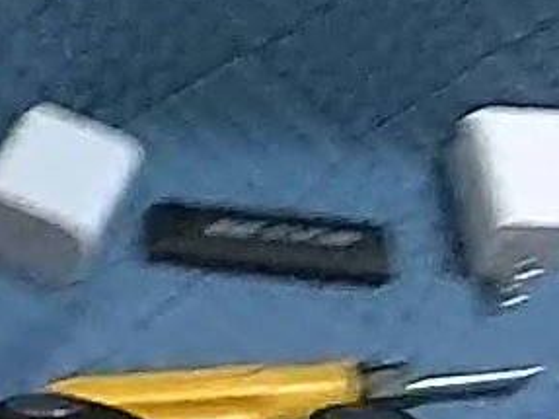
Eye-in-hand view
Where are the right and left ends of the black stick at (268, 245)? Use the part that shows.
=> (395, 258) and (140, 230)
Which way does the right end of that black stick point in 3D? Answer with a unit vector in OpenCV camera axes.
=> [0.97, 0.12, 0.22]
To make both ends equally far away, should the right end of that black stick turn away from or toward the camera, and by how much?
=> turn it toward the camera by 12°
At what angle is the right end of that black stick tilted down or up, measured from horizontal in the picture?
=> down by 6°
